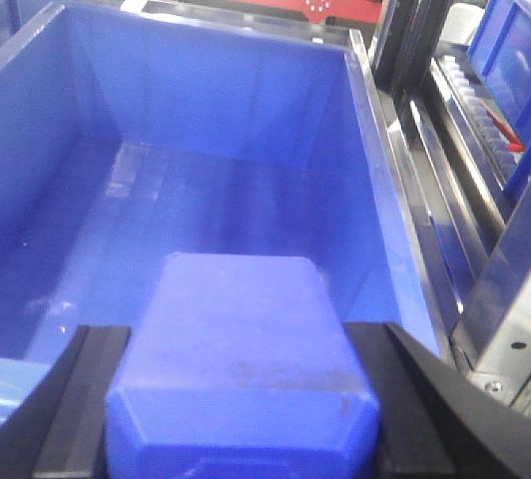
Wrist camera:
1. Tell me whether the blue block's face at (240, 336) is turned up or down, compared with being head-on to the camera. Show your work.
Normal (right, down, forward): x=0.08, y=-0.91, z=-0.40
Result: up
